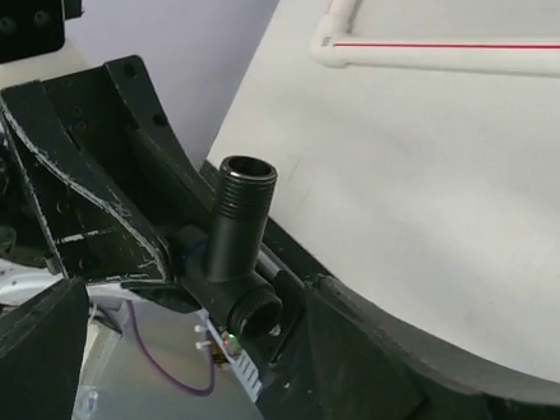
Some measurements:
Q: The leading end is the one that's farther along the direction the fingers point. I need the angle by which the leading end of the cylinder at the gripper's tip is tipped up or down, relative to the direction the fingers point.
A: 66 degrees up
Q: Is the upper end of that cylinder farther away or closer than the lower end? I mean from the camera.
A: closer
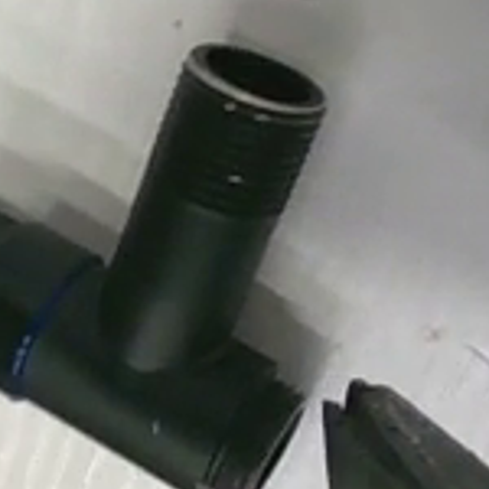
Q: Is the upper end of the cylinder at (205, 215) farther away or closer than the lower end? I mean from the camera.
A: closer
